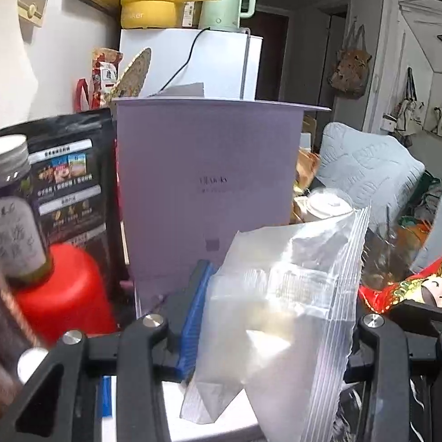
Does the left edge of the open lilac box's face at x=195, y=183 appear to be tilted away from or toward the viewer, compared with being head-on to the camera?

toward

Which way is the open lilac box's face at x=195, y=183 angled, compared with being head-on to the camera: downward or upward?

down

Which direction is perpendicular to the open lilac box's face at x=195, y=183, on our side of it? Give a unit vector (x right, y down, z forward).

[0.26, 0.44, -0.86]

